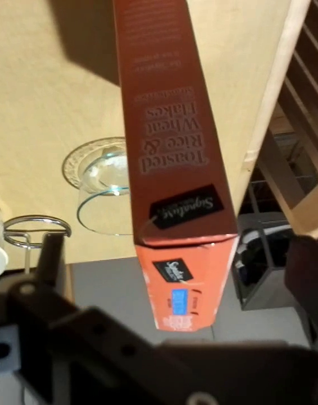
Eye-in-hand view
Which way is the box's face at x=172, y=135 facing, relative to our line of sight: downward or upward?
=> upward
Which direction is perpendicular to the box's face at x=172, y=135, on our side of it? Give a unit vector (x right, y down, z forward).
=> [-0.07, -0.50, -0.86]
